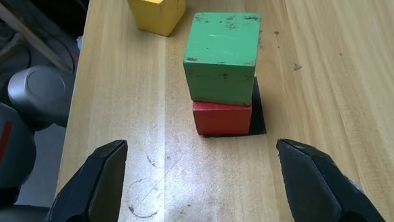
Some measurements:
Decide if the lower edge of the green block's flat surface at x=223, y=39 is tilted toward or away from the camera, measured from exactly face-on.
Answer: Toward
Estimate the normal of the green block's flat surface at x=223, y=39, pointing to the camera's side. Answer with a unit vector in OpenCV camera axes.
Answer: [-0.08, -0.53, -0.84]
